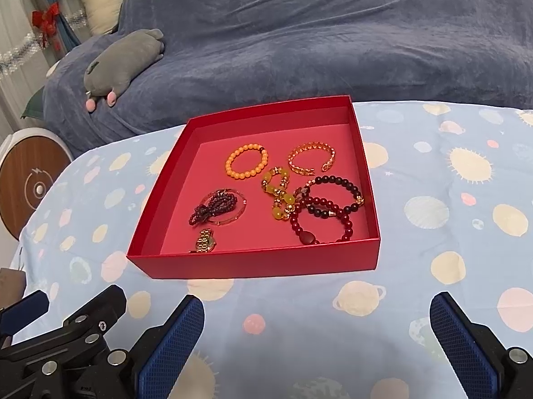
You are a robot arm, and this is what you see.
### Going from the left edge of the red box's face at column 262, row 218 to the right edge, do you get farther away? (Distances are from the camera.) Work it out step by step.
Normal (right, down, forward): (-0.24, -0.66, -0.71)
Result: No

